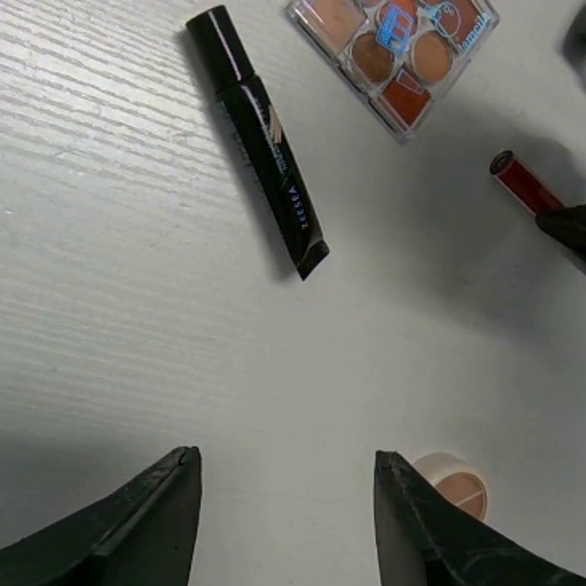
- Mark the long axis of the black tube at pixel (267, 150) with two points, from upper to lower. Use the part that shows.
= (205, 13) and (321, 270)
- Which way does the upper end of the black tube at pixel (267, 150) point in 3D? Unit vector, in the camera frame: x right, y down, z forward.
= (-0.42, -0.87, -0.24)
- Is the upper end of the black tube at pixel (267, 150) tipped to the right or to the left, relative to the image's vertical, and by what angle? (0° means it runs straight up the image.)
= 24° left
